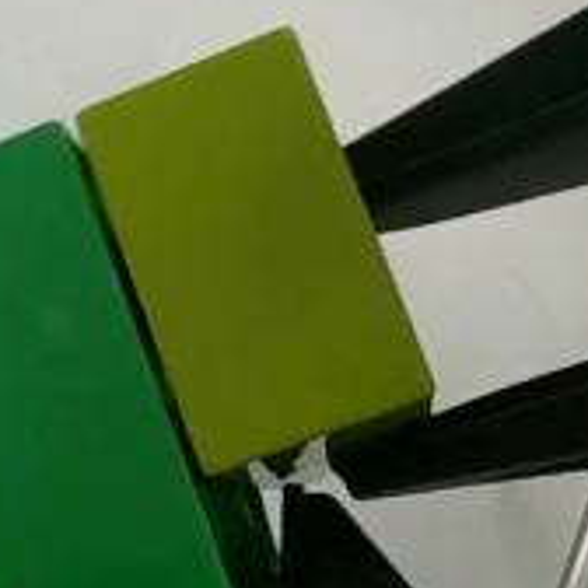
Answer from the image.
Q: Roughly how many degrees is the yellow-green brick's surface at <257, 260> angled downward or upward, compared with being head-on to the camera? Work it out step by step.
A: Normal (right, down, forward): [-0.08, -0.15, -0.99]
Result: Up by 10 degrees.
